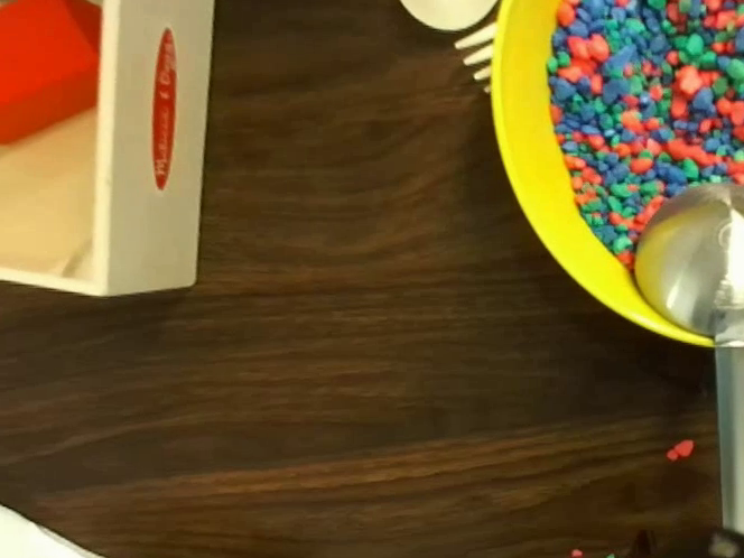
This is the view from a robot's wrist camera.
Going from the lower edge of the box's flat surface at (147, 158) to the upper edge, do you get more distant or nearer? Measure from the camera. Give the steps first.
Normal (right, down, forward): [0.96, 0.15, -0.25]
Result: nearer

